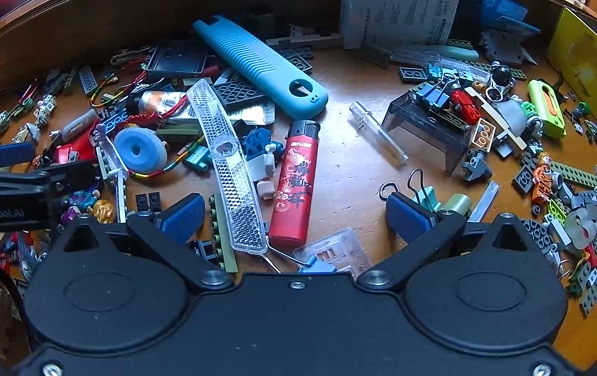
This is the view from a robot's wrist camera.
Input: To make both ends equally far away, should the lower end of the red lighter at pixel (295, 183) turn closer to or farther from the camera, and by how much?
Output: Turn it 30° farther from the camera
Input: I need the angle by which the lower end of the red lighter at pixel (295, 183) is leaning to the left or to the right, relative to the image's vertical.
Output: 8° to the left
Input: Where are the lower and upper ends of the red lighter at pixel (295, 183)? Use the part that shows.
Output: (286, 247) and (305, 119)
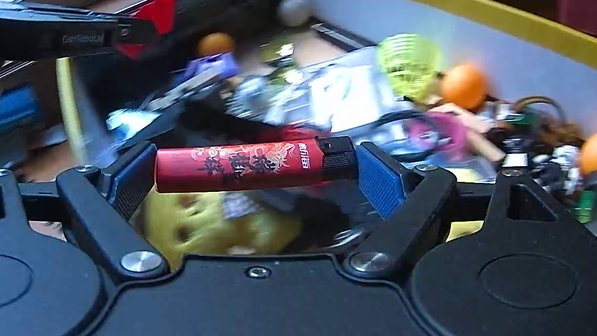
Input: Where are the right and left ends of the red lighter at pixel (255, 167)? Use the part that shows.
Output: (356, 155) and (154, 174)
